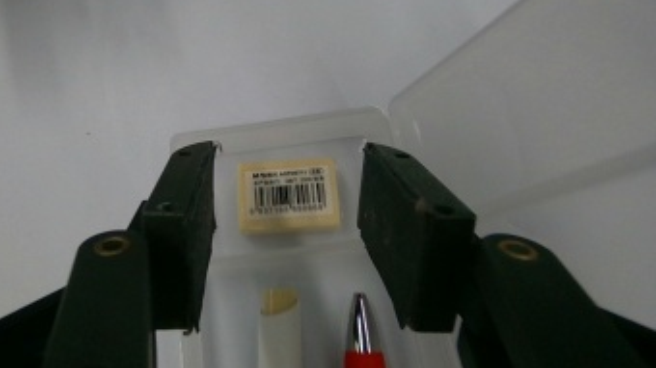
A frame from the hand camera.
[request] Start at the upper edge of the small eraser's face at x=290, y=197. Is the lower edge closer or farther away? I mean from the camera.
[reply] closer
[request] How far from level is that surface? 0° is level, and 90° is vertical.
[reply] 3°
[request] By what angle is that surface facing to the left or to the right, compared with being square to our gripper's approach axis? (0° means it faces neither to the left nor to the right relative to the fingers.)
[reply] left by 7°
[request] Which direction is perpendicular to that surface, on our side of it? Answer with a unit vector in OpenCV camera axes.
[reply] [0.10, -0.24, -0.97]
